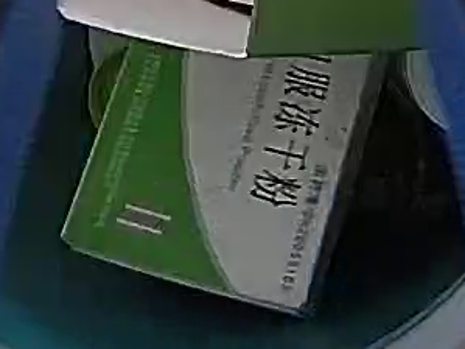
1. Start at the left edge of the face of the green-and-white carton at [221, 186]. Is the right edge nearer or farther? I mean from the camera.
Nearer.
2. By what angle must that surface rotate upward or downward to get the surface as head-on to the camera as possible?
Turn it 13 degrees downward.
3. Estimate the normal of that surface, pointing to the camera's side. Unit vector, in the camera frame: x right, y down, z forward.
(-0.17, -0.23, -0.96)
